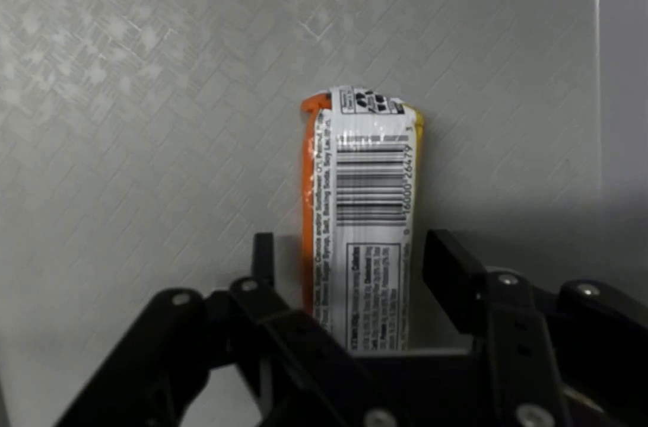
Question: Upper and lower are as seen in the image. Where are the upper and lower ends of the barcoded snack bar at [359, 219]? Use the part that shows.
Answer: [363, 85] and [355, 354]

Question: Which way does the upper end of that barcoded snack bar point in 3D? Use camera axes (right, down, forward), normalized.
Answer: [0.02, -0.99, -0.12]

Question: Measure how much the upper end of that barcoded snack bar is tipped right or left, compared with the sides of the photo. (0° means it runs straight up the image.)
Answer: 2 deg right

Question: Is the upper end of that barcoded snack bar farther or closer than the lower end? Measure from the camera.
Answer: closer

